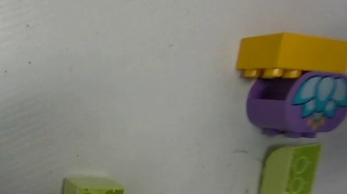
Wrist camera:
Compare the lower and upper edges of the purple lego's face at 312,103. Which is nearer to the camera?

Upper

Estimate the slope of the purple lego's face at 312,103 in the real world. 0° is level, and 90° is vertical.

2 degrees

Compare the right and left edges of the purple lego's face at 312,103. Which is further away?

Right

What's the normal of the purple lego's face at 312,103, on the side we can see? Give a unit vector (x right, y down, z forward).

[0.58, 0.09, -0.81]

